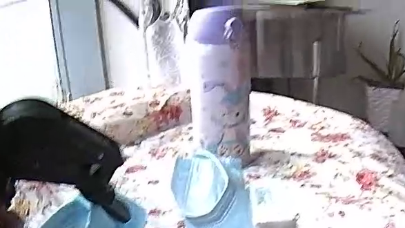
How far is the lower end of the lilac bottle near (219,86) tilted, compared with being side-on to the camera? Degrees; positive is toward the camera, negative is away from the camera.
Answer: -10
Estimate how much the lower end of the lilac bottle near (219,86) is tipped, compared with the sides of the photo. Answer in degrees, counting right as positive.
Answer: 5
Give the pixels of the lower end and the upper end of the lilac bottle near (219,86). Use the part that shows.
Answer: (226,166) and (211,7)
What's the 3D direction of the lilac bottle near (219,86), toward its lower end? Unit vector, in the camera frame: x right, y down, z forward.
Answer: [0.10, 0.97, 0.21]
